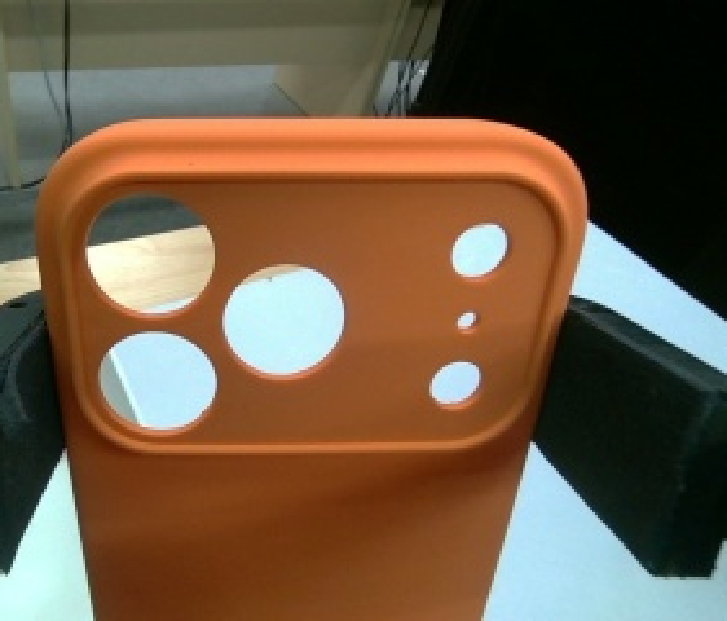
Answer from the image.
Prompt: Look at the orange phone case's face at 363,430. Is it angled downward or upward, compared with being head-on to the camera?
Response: Downward

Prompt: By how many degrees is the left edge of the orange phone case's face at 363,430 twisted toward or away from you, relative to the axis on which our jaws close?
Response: 1 deg toward me

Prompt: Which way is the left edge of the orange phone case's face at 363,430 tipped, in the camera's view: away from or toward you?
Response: Toward me

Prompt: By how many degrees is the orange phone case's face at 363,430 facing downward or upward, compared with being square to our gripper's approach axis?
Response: 4 deg downward

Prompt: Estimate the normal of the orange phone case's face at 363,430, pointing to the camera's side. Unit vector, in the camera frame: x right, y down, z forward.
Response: (0.22, 0.36, -0.90)

